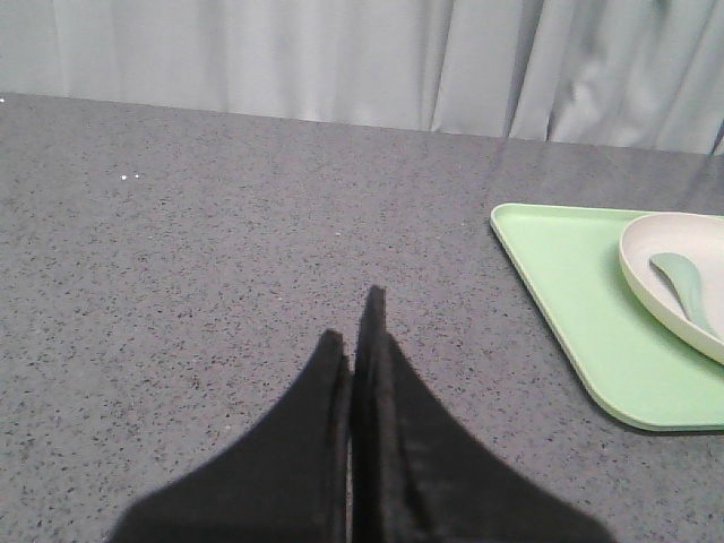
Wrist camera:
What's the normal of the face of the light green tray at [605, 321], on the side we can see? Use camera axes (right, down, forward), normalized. [0.15, -0.79, -0.59]
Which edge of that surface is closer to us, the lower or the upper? lower
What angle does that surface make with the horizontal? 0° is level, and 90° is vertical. 1°
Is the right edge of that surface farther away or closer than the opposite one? farther away
